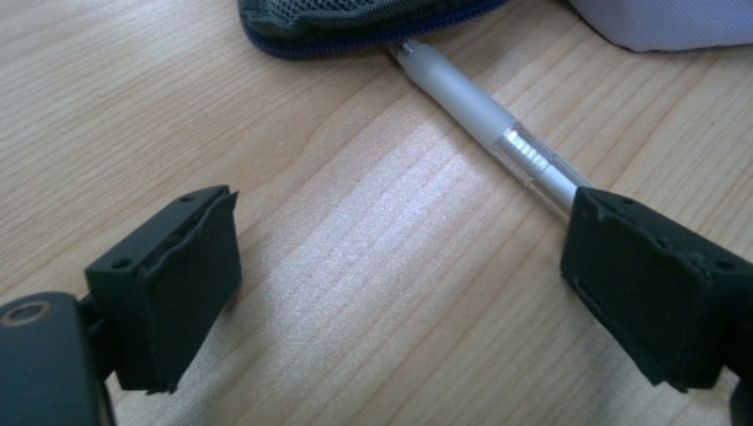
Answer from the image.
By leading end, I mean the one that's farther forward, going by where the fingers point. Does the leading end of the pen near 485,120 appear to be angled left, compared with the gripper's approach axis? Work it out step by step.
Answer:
Ends: left 393,36; right 580,206
Axis, right to left (right, down, forward): [-0.62, -0.72, 0.31]
Fingers: [0.00, -0.30, 0.95]
Result: yes
